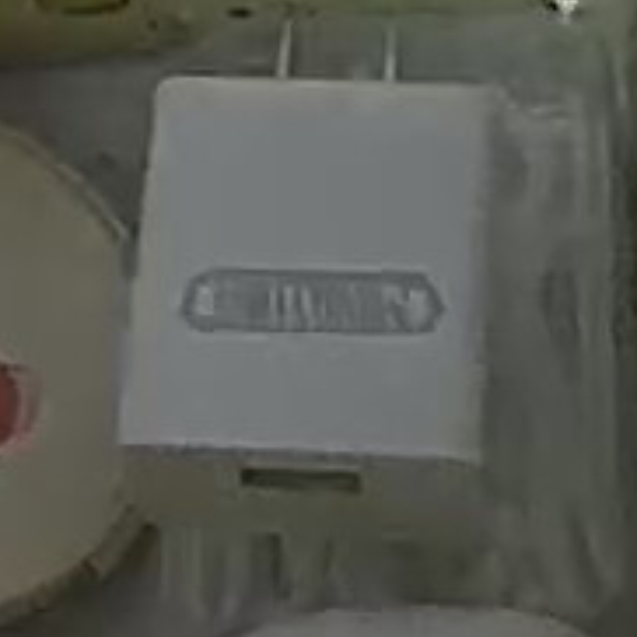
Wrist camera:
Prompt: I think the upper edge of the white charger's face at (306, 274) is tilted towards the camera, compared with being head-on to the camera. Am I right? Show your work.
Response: Normal (right, down, forward): [-0.10, -0.41, -0.91]
Result: Nope.

